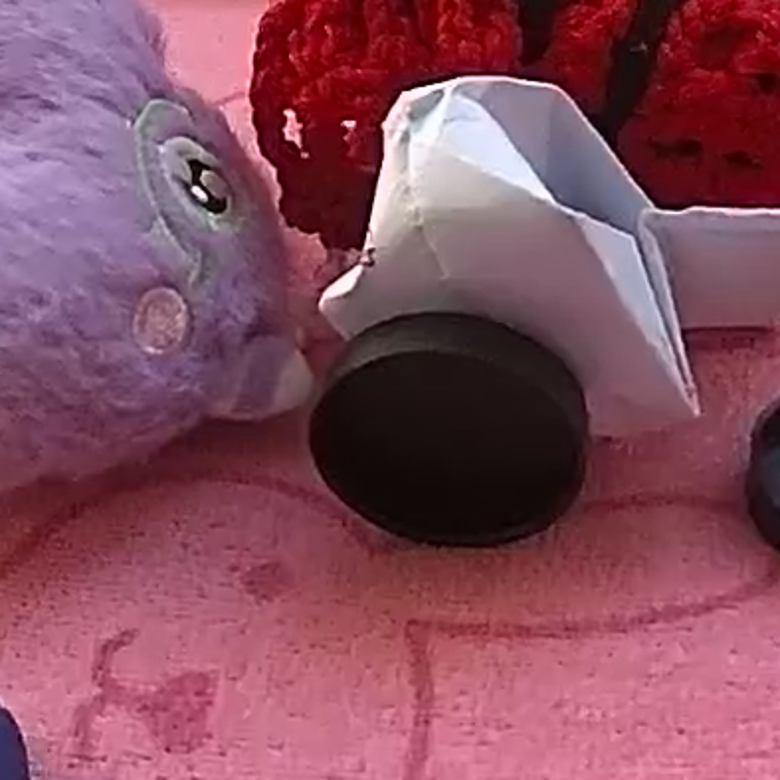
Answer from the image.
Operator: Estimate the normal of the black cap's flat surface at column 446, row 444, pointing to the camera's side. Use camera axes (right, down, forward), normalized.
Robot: x=-0.19, y=0.61, z=-0.77
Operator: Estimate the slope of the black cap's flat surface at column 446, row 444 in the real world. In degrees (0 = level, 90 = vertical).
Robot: 88°.
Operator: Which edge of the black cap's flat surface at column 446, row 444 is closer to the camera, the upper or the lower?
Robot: The upper edge.
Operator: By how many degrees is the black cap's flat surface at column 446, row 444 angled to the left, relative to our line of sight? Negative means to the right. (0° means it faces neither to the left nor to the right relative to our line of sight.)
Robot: 12
